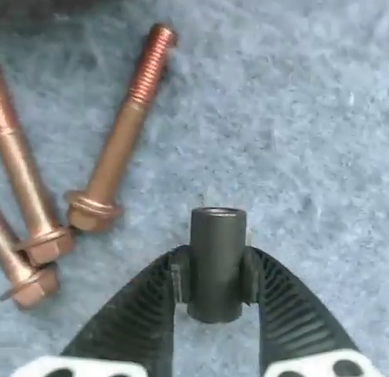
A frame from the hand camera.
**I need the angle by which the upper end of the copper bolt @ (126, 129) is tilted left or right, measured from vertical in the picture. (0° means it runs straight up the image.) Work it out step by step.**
Ends: upper (167, 27); lower (85, 230)
Result: right by 22°

